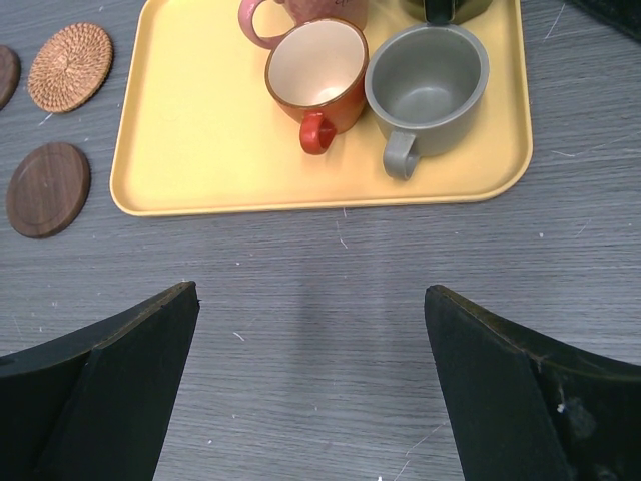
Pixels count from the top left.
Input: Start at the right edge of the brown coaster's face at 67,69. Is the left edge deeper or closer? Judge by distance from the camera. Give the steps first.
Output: Normal (right, down, forward): [-0.28, -0.24, -0.93]
Result: deeper
